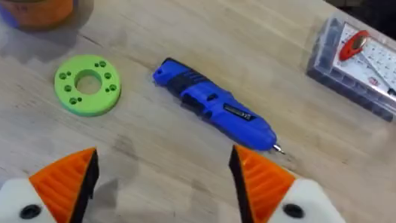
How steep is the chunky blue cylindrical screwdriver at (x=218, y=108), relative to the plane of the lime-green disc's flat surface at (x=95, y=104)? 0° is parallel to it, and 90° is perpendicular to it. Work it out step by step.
Ends: left (x=159, y=64); right (x=282, y=154)
Axis, right to left (right, down, forward): [-0.80, -0.60, -0.06]
Other normal: [0.34, -0.31, -0.89]
Result: 2°.
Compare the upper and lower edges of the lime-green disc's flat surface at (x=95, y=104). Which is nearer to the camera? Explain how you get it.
Normal (right, down, forward): [0.34, -0.31, -0.89]
Result: The lower edge.
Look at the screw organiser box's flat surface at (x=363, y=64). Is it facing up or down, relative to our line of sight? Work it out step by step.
Normal (right, down, forward): [0.30, -0.28, -0.91]
Result: Up.
